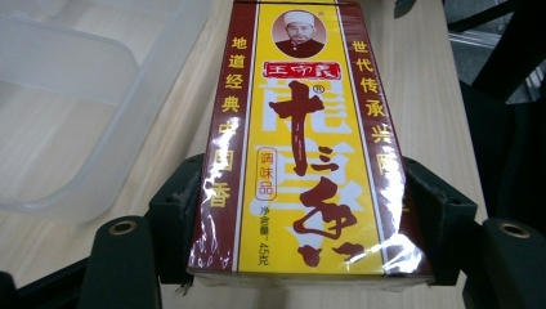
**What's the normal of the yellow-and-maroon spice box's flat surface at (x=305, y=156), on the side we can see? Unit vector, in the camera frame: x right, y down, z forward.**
[0.01, -0.48, -0.87]

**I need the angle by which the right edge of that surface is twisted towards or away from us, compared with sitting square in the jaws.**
0°

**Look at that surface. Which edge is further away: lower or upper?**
Upper

